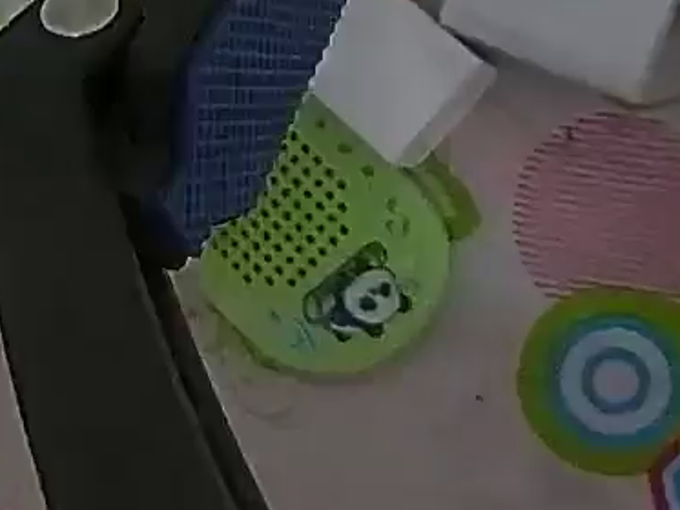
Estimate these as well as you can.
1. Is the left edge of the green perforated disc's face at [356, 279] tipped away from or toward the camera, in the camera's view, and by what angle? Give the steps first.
Normal (right, down, forward): x=-0.34, y=0.09, z=-0.94
Result: 19 degrees away
